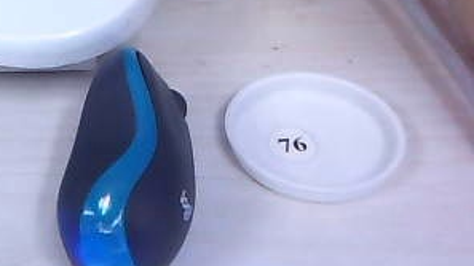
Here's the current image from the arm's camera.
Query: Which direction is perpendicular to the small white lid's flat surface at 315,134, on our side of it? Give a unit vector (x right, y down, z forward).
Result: (0.07, -0.66, -0.75)
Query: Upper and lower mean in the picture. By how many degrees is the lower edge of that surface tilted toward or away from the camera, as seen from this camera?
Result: Toward by 42°.
